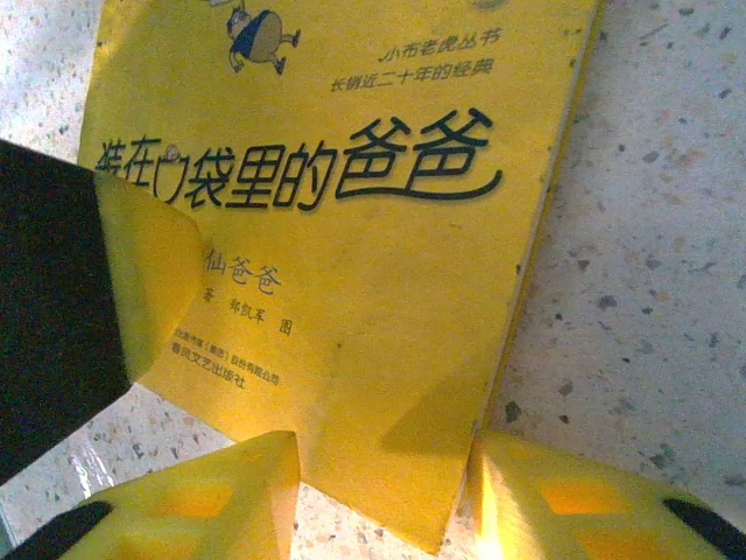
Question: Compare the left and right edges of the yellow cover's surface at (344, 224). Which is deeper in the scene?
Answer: The left edge

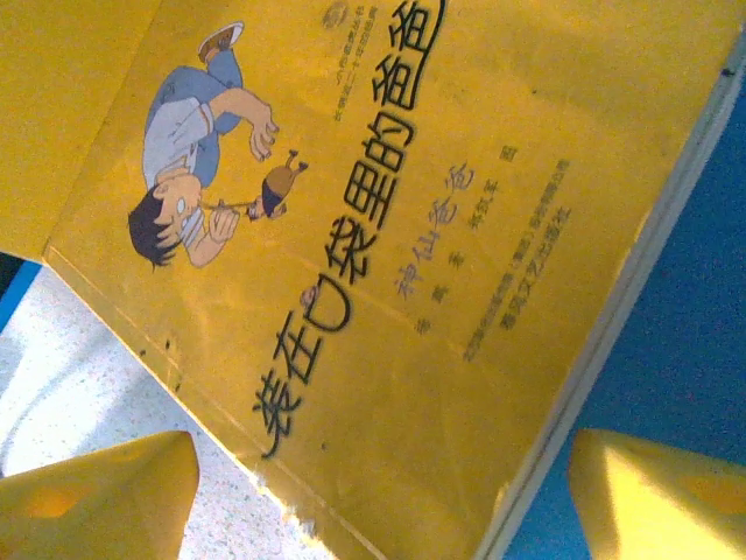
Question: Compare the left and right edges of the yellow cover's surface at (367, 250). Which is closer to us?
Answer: The right edge

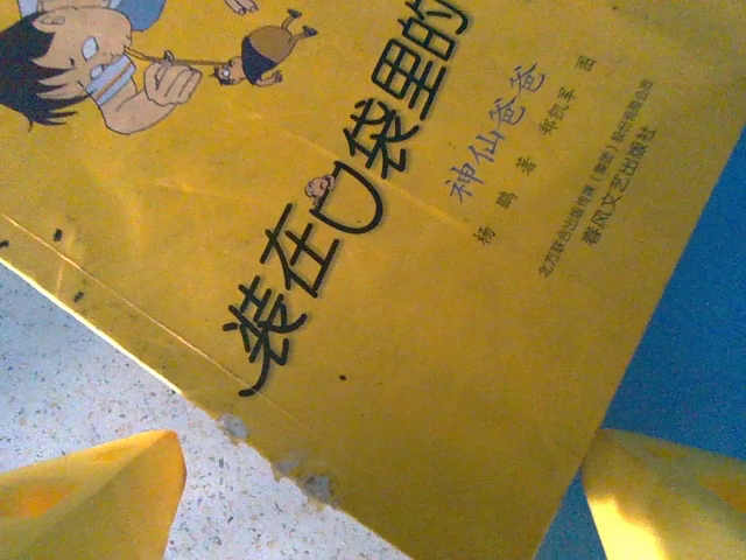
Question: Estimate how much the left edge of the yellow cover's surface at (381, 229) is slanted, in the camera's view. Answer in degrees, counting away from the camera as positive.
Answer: 5

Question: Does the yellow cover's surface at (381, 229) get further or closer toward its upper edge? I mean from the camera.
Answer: Further

